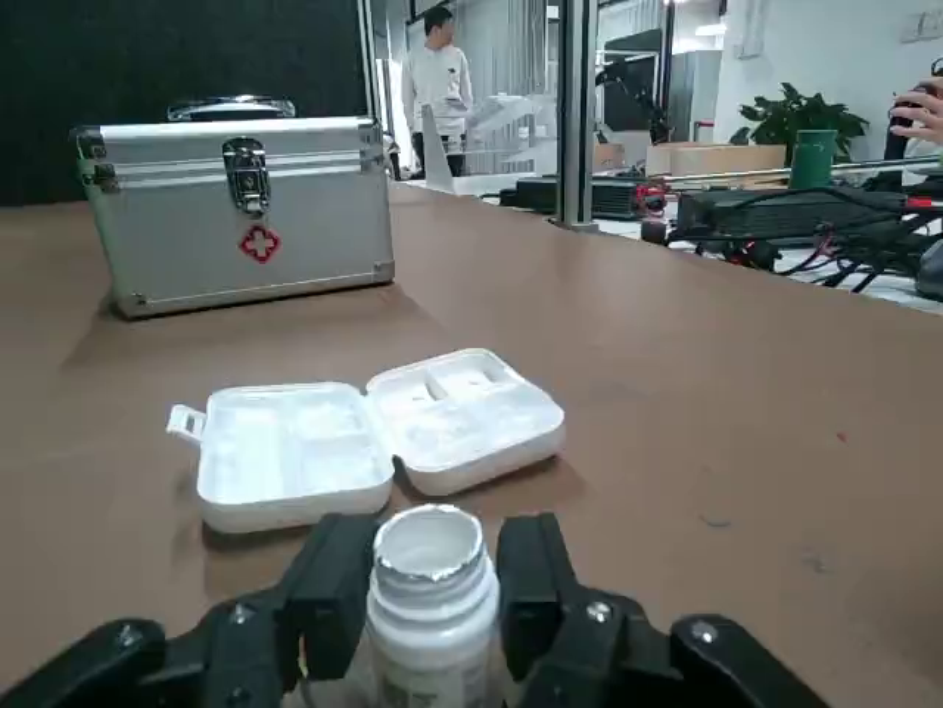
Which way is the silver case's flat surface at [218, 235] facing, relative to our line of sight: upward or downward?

down

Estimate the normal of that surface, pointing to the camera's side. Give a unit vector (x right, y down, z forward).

(0.38, 0.33, -0.86)

